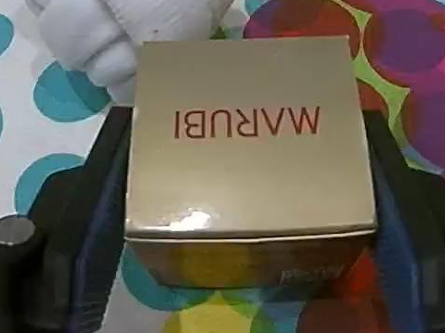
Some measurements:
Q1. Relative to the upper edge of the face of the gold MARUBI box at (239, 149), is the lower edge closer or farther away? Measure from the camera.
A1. Closer.

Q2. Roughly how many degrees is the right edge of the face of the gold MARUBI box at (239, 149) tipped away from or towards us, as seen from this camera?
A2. 1° towards.

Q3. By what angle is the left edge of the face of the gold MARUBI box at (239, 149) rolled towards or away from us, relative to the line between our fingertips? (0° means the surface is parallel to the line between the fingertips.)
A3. 1° away.

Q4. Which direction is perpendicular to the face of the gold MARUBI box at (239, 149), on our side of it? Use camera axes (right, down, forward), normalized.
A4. x=-0.05, y=-0.38, z=-0.92

